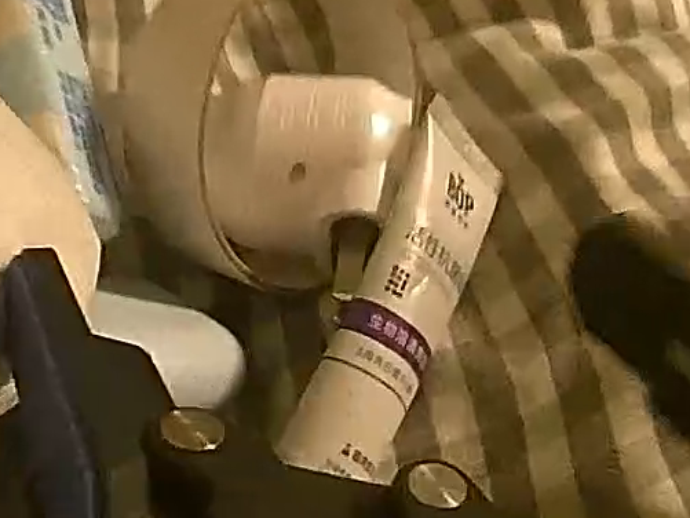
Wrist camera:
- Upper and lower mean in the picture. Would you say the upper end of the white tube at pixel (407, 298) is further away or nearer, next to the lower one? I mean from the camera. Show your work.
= Ends: upper (473, 108); lower (321, 480)
Axis, lower to upper (right, down, forward): [0.37, -0.83, 0.41]
Result: Further away.
